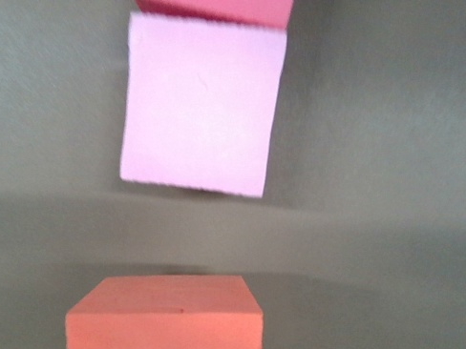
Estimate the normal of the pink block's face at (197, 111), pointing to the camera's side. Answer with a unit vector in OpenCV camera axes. x=0.05, y=0.08, z=-1.00
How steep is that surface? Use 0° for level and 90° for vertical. 1°
